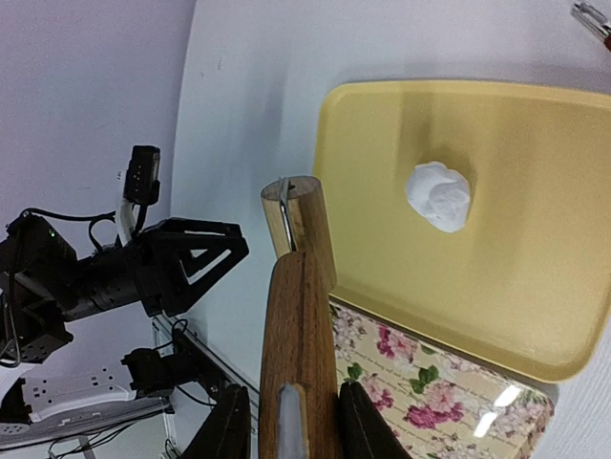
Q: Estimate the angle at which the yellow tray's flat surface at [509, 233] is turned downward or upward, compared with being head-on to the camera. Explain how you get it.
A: Normal (right, down, forward): [-0.69, 0.05, -0.72]
Result: 4 degrees down
